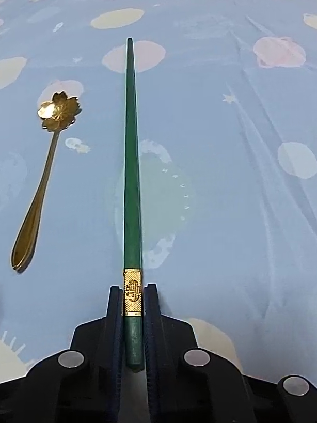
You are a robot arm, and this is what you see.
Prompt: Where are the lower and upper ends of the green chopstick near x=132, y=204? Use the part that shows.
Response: x=134, y=371 and x=130, y=38

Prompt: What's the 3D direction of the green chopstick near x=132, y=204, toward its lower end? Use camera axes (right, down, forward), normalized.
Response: [0.05, 0.83, -0.55]

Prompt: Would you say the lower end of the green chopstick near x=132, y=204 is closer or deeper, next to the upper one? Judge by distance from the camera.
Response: Closer

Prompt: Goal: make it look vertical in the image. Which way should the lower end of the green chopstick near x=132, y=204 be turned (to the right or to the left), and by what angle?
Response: Turn it 1 deg to the left

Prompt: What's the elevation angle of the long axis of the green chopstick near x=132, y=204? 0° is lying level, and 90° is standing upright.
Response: 3 deg

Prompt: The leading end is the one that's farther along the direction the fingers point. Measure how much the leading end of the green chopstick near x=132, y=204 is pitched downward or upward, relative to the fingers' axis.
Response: 42 deg upward

